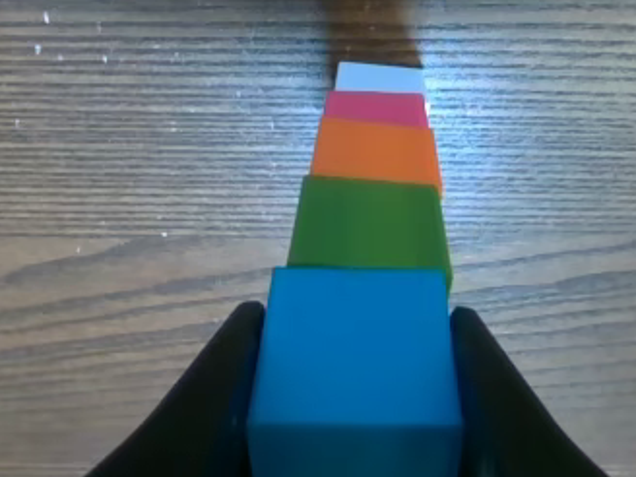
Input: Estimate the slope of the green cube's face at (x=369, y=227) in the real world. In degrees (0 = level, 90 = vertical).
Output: 87 degrees.
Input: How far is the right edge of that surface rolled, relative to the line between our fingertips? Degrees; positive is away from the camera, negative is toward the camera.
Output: 1
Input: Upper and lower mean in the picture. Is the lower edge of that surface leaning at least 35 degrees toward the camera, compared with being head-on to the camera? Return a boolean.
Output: True
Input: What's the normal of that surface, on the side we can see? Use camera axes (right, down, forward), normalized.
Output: [0.00, -0.80, -0.61]
